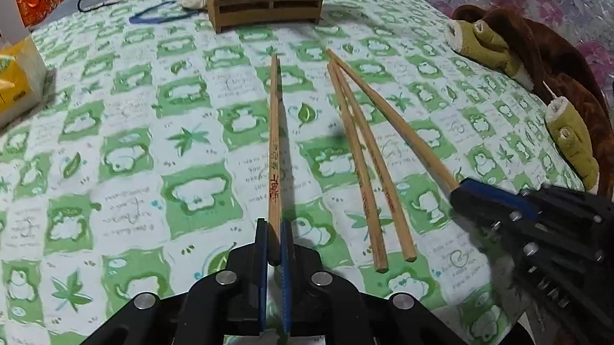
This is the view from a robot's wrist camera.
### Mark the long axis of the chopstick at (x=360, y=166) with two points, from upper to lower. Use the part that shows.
(x=328, y=61) and (x=382, y=272)

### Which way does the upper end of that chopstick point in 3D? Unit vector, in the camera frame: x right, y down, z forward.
(-0.10, -0.83, 0.56)

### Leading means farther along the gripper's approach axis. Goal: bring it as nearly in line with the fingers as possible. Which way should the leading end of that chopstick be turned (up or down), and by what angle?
turn it down by 38 deg

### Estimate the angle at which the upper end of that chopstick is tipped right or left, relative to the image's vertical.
left by 14 deg

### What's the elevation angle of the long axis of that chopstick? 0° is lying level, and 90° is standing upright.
0 deg

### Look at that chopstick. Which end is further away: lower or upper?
upper

